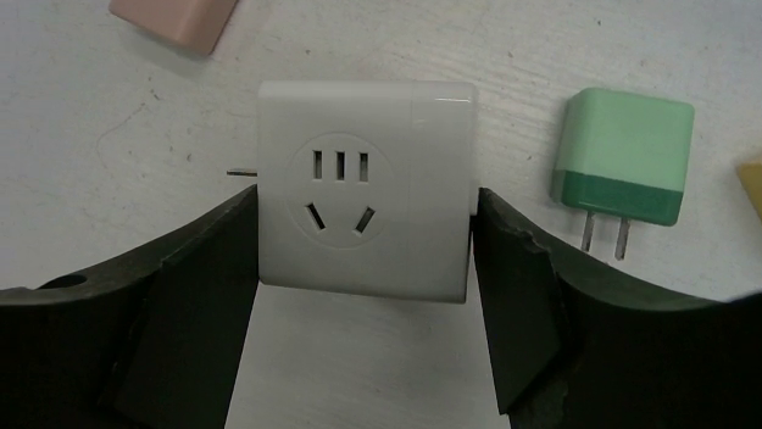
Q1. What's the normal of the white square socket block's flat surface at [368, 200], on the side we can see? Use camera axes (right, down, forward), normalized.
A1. [-0.20, 0.21, -0.96]

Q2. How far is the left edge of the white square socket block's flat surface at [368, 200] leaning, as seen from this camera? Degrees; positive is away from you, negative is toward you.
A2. 13

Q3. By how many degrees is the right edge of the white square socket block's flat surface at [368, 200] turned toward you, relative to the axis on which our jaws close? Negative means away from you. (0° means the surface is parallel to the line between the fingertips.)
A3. 10

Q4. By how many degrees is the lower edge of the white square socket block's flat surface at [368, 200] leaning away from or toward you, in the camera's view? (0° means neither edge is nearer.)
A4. 11 deg away from me

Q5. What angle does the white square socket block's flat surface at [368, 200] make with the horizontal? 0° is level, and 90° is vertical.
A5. 6 deg

